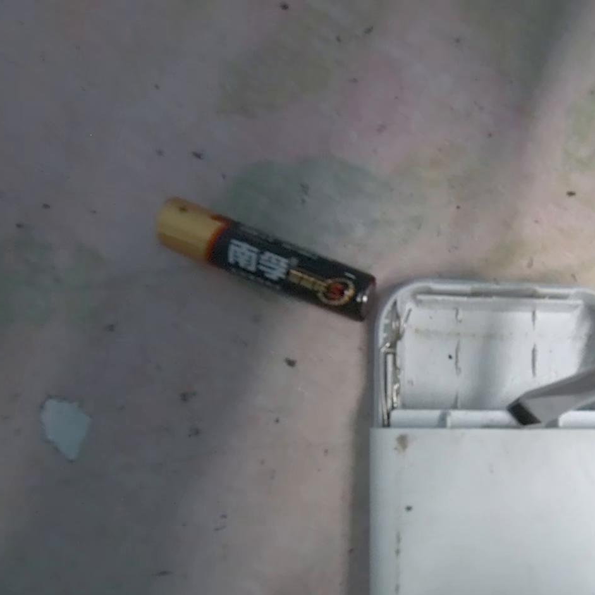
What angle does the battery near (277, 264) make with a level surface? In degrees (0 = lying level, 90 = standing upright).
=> 1 degree
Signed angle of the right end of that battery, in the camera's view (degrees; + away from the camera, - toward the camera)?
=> -25
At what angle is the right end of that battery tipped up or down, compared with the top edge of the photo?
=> Down by 22 degrees
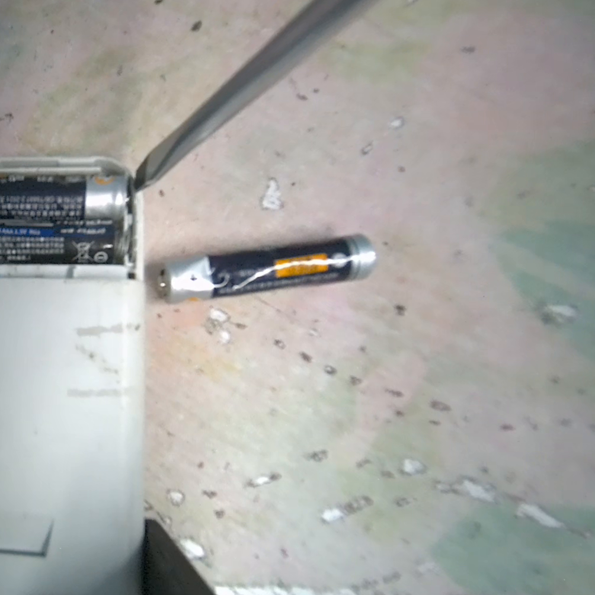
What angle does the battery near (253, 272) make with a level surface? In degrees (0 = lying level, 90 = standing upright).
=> 3 degrees
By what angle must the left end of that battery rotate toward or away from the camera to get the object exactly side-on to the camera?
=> Turn it away from the camera by 21 degrees
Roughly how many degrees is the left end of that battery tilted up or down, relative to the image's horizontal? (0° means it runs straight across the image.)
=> Down by 8 degrees
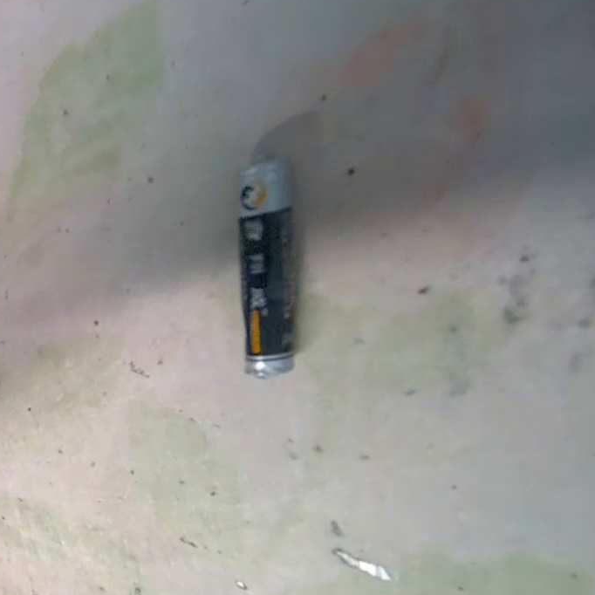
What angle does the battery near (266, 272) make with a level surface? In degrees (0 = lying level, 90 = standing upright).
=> 5 degrees
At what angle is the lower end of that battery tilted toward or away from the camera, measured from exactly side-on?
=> Away by 4 degrees
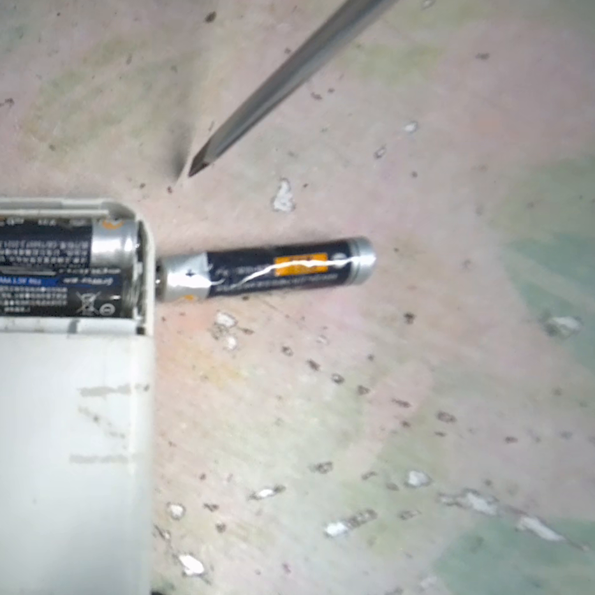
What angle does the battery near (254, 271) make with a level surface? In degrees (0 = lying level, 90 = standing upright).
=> 6 degrees
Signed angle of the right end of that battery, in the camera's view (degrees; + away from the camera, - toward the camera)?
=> 31
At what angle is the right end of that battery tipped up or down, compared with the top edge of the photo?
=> Up by 6 degrees
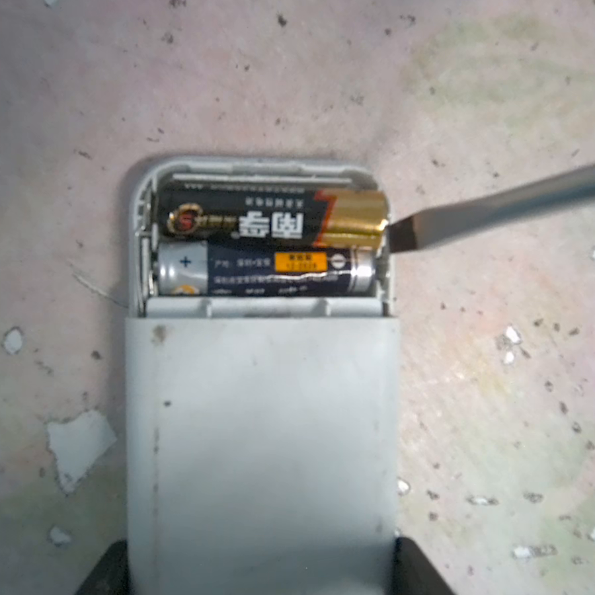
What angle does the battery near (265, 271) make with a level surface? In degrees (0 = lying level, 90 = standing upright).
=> 1 degree
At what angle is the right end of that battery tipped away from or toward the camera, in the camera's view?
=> Away by 6 degrees
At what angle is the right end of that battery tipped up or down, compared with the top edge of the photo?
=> Down by 3 degrees
